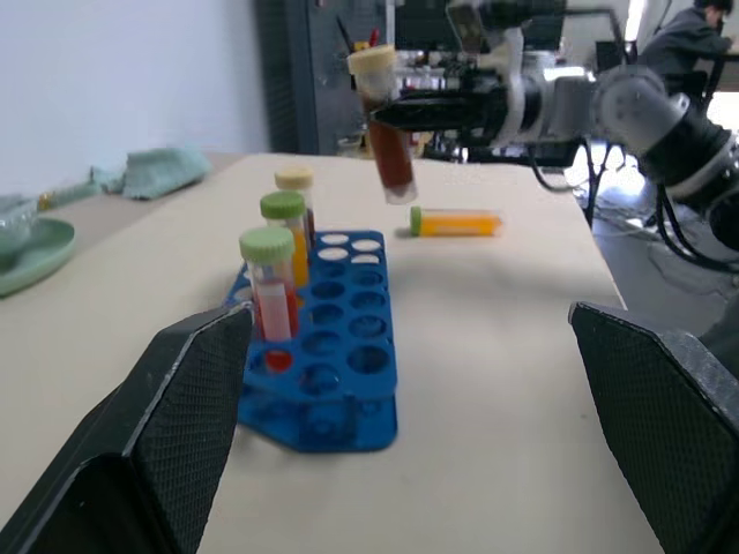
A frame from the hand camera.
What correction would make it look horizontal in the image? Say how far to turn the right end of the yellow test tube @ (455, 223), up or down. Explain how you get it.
Ends: right (501, 223); left (410, 223)
Result: 0°.
